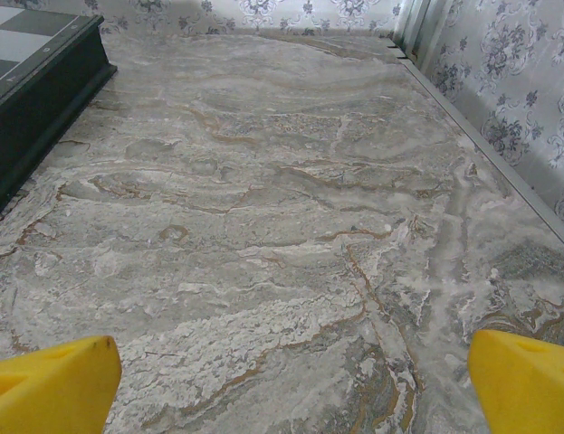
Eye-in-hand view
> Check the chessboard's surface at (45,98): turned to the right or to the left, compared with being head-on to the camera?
Right
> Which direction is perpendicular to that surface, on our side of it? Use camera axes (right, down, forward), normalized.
(0.99, 0.12, 0.02)
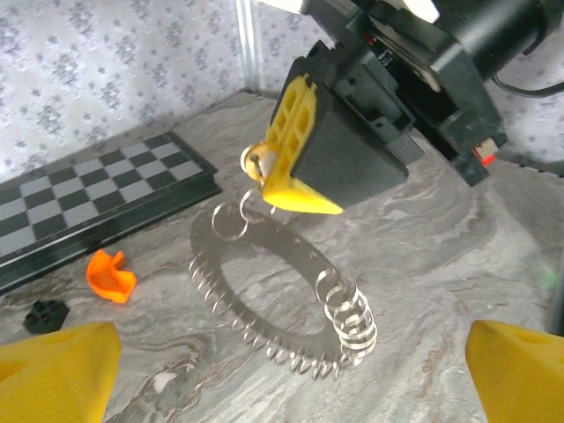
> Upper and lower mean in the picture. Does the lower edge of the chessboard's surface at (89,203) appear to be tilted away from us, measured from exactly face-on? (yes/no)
No
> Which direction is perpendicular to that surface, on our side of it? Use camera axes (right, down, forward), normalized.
(-0.05, -0.75, -0.66)
